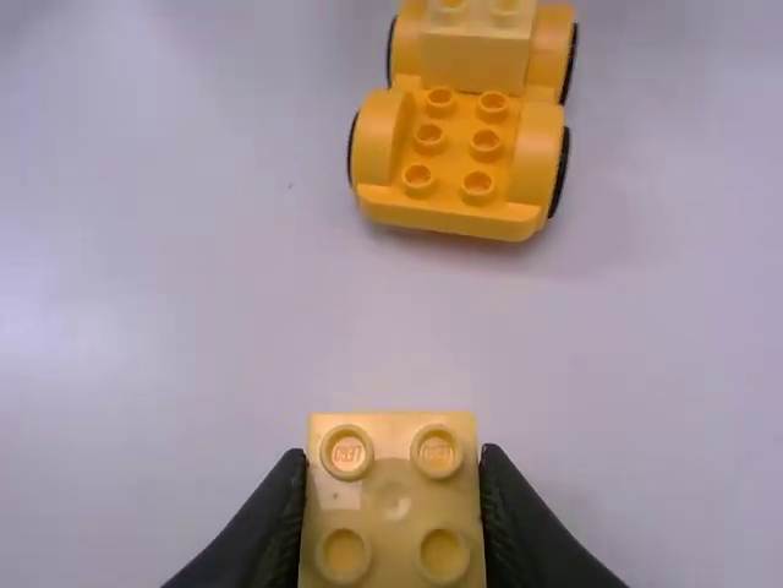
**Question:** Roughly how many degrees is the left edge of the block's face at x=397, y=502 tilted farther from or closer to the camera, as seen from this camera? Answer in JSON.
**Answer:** {"direction": "closer", "degrees": 1}

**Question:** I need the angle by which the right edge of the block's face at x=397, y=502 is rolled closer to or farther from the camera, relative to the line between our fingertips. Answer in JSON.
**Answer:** {"direction": "farther", "degrees": 1}

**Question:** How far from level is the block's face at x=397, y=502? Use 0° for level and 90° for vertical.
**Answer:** 6 degrees

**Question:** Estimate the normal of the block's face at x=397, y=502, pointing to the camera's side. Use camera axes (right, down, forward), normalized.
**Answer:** (0.00, -0.44, -0.90)

